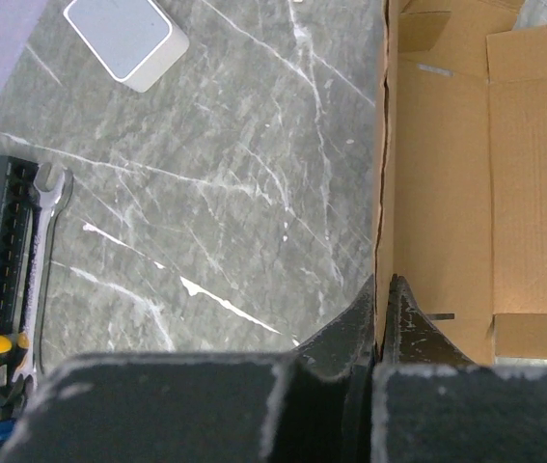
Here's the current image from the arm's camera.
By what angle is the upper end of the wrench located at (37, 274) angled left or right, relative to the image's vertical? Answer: right by 8°
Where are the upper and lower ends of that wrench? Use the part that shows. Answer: (52, 164) and (21, 392)
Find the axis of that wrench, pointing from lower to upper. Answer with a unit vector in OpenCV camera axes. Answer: x=0.07, y=-0.99, z=0.08
